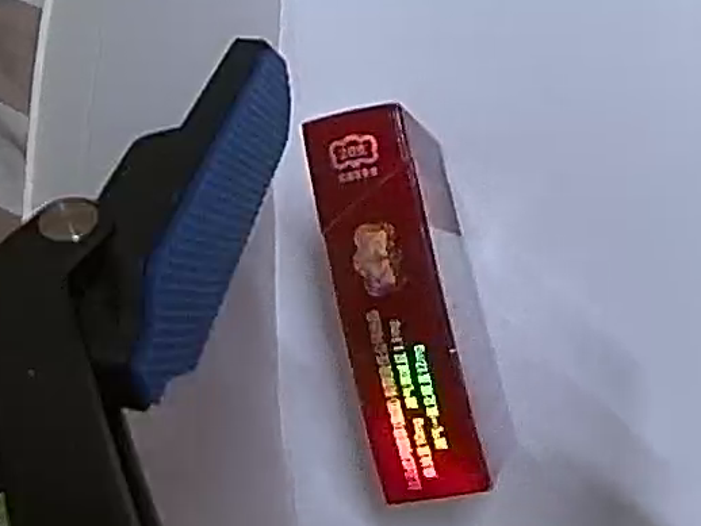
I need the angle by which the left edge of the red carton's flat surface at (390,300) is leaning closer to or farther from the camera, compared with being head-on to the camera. 17 degrees farther from the camera
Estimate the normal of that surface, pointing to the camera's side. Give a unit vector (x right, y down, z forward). x=-0.34, y=-0.02, z=-0.94
